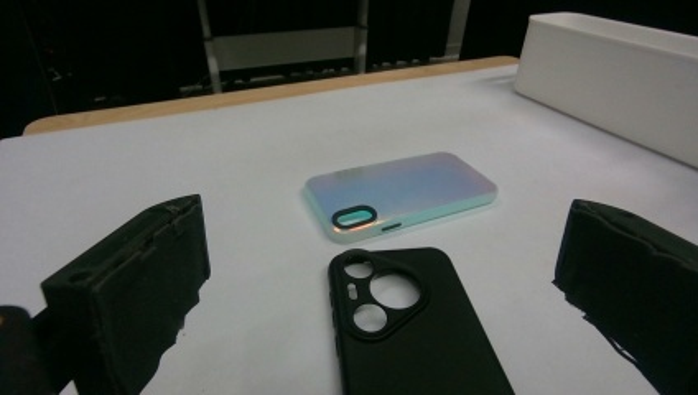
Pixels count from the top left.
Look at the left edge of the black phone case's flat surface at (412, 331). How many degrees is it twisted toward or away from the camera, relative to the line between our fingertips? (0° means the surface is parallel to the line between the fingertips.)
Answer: 2° toward the camera
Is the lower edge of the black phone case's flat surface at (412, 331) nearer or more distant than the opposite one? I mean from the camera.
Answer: nearer
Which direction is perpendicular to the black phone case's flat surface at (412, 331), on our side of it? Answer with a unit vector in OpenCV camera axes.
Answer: x=0.04, y=-0.80, z=-0.59
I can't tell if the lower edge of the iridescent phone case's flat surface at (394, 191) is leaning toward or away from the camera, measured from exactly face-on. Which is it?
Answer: toward the camera
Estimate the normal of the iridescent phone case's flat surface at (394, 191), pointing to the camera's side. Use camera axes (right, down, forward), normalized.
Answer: x=0.07, y=-0.80, z=-0.59
